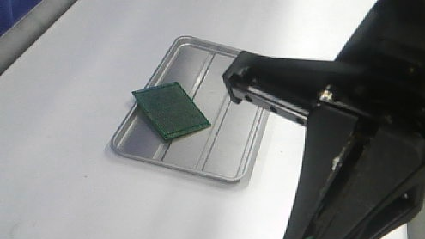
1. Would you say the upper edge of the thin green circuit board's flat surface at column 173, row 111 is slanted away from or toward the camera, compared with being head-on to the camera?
away
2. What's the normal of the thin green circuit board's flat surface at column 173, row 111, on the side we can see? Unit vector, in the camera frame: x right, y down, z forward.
[0.11, -0.75, -0.65]
